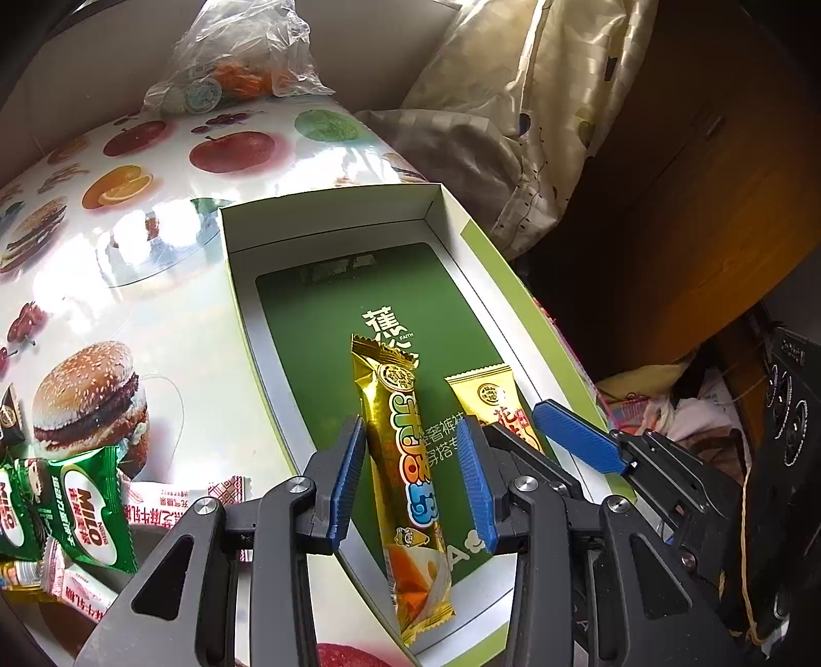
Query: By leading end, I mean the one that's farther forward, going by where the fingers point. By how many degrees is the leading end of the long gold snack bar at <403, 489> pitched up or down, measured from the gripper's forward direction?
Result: 49° up
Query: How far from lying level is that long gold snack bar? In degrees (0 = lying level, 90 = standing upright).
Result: 0°
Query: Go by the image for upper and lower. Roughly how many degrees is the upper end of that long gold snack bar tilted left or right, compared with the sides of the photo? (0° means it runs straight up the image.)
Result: 9° left
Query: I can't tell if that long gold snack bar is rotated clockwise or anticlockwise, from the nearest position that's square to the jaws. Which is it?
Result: anticlockwise
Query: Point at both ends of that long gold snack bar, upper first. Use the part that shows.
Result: <381, 331> and <430, 641>
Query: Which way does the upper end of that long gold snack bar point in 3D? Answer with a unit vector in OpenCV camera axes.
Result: (-0.16, -0.87, 0.46)
